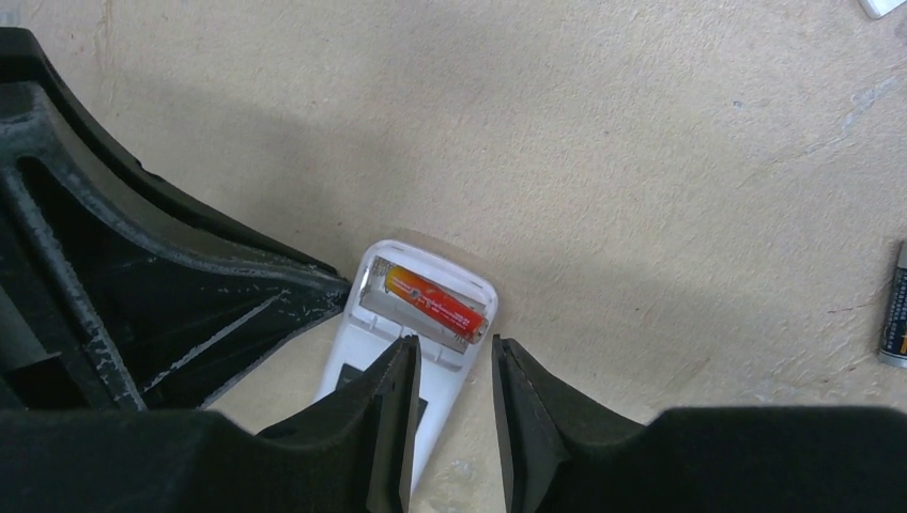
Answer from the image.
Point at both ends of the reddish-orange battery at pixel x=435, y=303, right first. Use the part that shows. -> x=483, y=332 and x=386, y=273
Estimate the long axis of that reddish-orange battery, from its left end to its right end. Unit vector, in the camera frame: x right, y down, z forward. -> x=0.85, y=0.51, z=-0.15
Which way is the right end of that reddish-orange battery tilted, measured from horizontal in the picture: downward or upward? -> Down
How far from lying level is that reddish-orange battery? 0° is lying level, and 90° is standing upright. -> 3 degrees
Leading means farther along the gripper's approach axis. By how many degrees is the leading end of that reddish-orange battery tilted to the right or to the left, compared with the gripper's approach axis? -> 62 degrees left
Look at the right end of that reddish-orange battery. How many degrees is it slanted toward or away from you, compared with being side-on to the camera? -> 8 degrees toward
